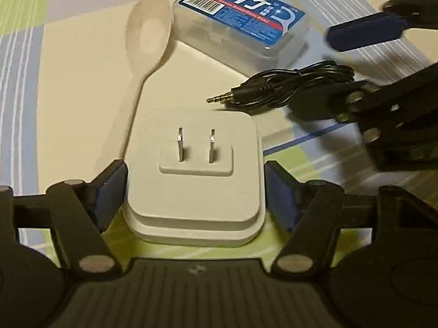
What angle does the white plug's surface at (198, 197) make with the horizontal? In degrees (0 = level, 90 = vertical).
5 deg
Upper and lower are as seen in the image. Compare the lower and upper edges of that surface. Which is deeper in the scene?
upper
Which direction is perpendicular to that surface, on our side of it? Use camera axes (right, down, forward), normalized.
x=0.06, y=-0.42, z=-0.90
